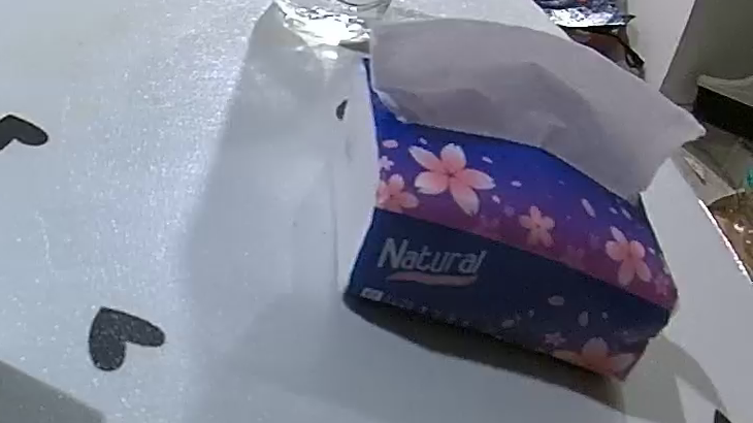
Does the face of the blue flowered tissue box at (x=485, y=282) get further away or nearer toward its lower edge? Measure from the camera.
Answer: Further away
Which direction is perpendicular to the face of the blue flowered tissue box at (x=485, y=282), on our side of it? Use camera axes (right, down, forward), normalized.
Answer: [0.01, 0.63, -0.78]
